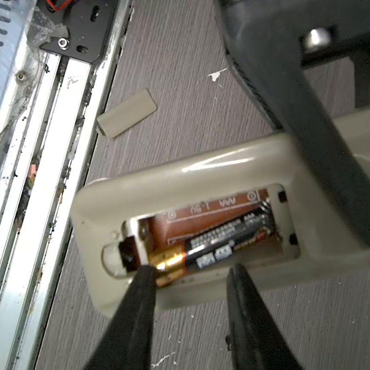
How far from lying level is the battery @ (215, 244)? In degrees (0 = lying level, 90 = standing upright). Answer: 10 degrees.
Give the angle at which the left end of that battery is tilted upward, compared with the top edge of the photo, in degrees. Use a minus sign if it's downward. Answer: -25
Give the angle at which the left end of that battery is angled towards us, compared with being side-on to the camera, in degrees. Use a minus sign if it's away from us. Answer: -9
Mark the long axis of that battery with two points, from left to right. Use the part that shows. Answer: (152, 274) and (274, 216)
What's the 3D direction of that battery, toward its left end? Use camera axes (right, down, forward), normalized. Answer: (-0.90, 0.40, 0.18)
